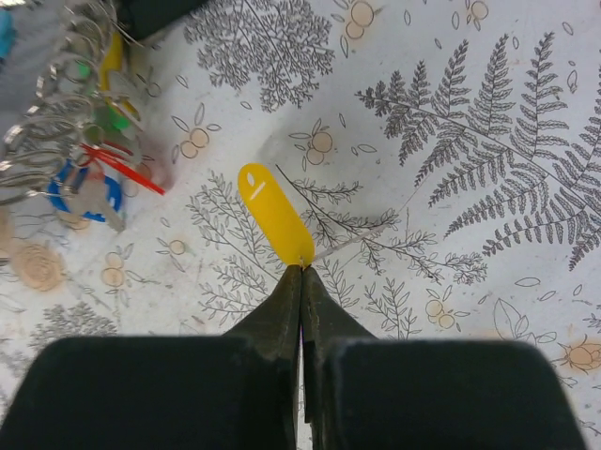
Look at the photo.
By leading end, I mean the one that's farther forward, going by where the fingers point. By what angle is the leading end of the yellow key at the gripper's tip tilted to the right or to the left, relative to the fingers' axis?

Left by 36°

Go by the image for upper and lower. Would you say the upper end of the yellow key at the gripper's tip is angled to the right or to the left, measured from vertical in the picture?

Left

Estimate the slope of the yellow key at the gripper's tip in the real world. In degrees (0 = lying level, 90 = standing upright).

17°

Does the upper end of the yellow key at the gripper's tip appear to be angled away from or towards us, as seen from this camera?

Away

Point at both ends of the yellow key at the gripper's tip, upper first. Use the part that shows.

column 244, row 166 and column 307, row 266

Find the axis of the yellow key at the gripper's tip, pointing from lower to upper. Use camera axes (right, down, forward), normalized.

x=-0.53, y=-0.83, z=0.16

